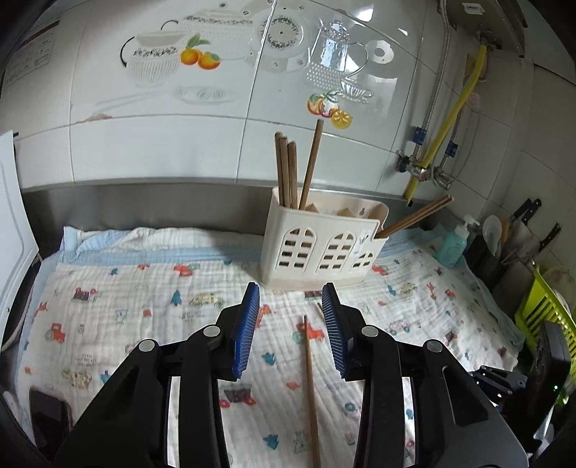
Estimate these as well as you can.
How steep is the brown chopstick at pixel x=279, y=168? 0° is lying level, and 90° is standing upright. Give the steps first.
Ends: lower x=282, y=205; upper x=276, y=132
Axis, upper to lower (right, down, forward): (0.03, 0.55, 0.83)
Up: (0.22, -0.80, -0.55)
Result: 64 deg
